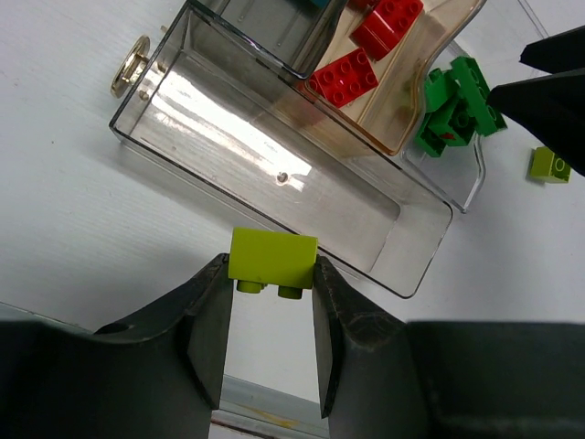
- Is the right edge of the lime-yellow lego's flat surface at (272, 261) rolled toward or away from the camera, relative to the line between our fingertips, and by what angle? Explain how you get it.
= Normal (right, down, forward): (0.01, -0.06, -1.00)
Line between the fingertips: (1.00, 0.00, 0.01)
Result: 0 deg
